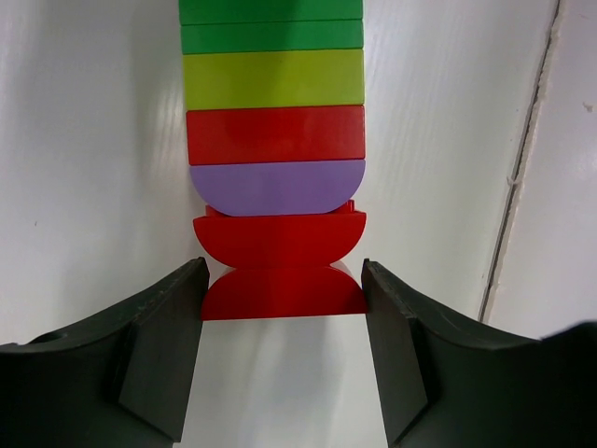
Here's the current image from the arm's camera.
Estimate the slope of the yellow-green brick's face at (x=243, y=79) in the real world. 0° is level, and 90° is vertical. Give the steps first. Normal (right, down, forward): x=-0.01, y=0.09, z=-1.00
Up: x=0.32, y=0.11, z=-0.94
Result: 20°
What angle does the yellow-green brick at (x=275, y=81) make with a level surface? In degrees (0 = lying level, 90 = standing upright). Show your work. Ends: right (x=364, y=79); left (x=183, y=83)
Axis, left to right (right, down, forward): x=1.00, y=-0.03, z=0.01
Up: x=0.32, y=0.11, z=-0.94
Result: 18°
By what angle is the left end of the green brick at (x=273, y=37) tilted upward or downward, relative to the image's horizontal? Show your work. Ends: left (x=181, y=40); right (x=362, y=35)
Result: 2° down
